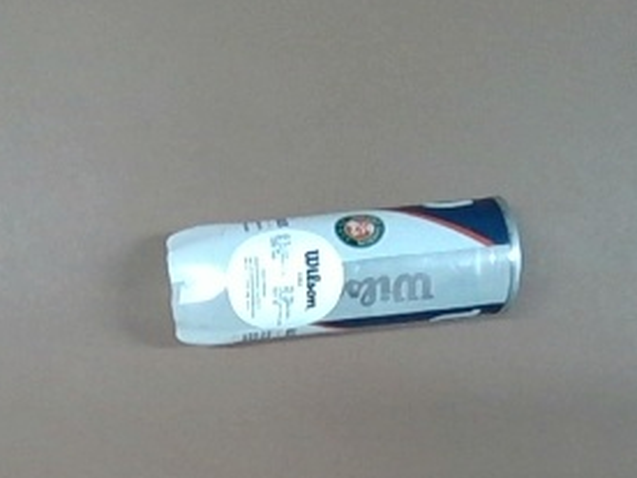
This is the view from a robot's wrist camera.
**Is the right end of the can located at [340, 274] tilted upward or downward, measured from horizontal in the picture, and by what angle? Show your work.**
Ends: right [520, 256]; left [171, 292]
Result: Up by 6 degrees

